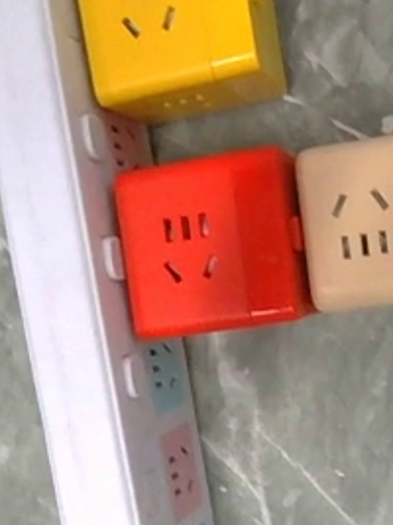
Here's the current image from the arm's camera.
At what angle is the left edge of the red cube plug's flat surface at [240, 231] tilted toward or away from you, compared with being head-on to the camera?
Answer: 13 degrees away from me.
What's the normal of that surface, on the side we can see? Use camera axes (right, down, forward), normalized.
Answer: x=-0.28, y=0.01, z=-0.96
